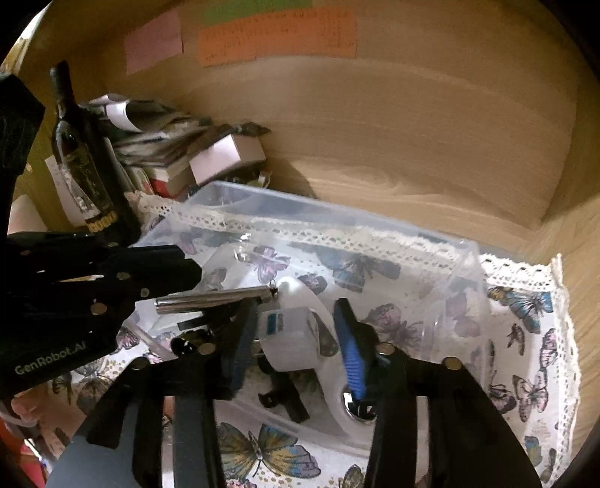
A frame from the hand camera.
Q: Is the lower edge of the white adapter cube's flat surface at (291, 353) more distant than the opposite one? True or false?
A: True
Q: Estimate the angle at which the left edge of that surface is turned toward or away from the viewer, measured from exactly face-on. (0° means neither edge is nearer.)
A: 1° toward
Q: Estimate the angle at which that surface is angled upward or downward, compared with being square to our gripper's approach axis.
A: 8° down
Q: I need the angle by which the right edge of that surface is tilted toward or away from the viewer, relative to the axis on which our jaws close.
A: 1° away
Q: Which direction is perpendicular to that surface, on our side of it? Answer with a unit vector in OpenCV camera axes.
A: x=0.05, y=0.36, z=-0.93
